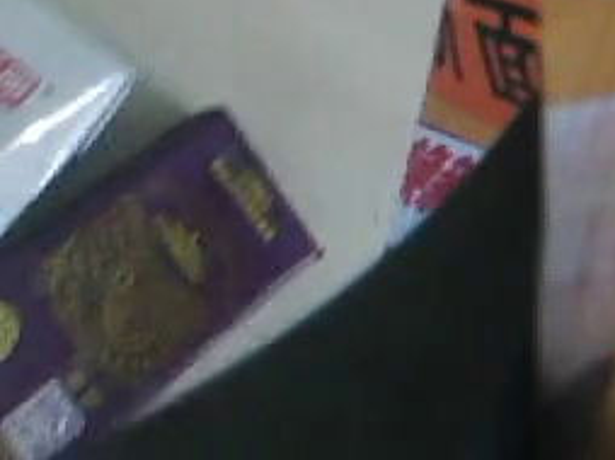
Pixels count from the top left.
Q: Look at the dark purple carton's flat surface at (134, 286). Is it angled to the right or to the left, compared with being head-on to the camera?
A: To the right
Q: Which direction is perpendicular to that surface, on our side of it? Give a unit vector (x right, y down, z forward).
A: x=0.33, y=-0.02, z=-0.95
